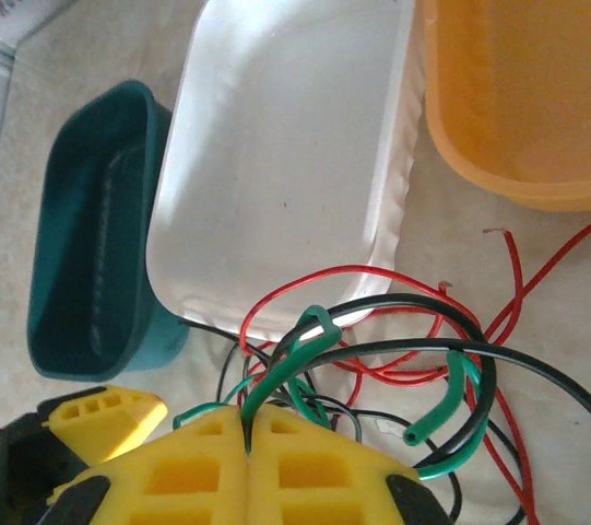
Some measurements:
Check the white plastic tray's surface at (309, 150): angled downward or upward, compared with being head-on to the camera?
up

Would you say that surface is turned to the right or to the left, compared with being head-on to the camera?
left

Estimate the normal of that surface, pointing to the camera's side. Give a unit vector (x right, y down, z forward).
[-0.53, -0.17, -0.83]

